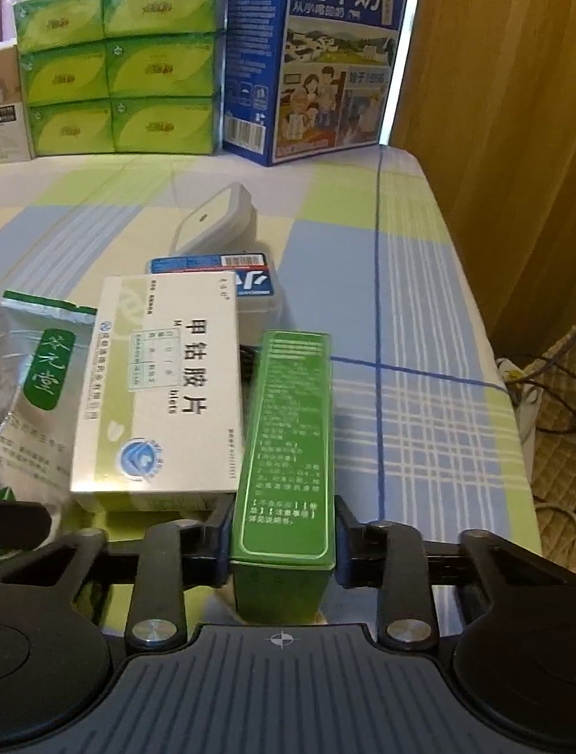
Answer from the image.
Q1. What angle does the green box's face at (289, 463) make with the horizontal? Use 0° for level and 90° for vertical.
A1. 8 degrees.

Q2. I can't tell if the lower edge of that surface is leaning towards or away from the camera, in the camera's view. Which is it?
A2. Towards.

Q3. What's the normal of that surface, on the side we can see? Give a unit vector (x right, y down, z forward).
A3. x=0.01, y=-0.73, z=-0.68

